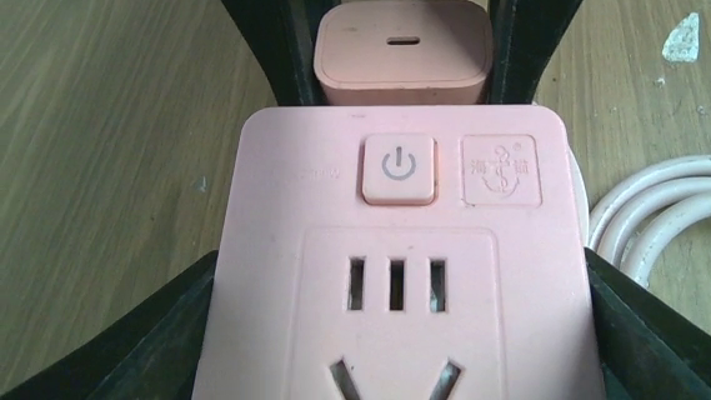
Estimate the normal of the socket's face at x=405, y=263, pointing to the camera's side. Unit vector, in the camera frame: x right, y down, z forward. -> [-0.13, -0.32, -0.94]
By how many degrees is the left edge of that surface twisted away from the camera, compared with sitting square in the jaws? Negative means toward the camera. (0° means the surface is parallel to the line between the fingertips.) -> 2
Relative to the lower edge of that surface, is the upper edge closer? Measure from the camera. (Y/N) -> N
